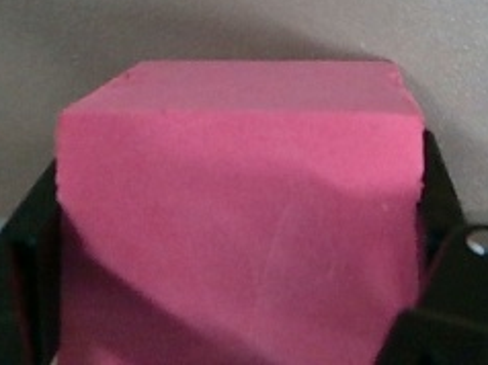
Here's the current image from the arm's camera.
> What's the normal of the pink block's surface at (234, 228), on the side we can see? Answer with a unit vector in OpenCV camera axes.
[-0.10, 0.27, -0.96]
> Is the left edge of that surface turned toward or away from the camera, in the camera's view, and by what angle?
7 degrees away
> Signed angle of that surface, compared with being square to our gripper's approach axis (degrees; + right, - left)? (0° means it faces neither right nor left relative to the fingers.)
-2
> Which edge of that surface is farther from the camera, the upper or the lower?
lower
